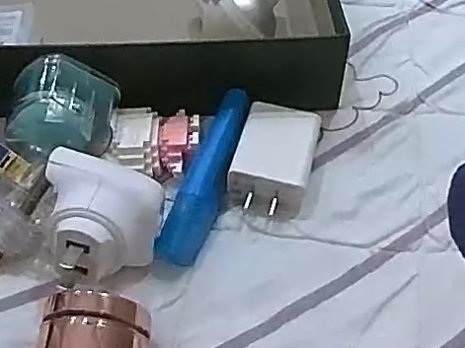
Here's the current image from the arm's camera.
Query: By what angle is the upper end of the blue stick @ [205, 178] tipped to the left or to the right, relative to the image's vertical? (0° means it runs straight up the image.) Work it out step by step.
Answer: Ends: upper [238, 88]; lower [171, 267]
Result: 21 degrees right
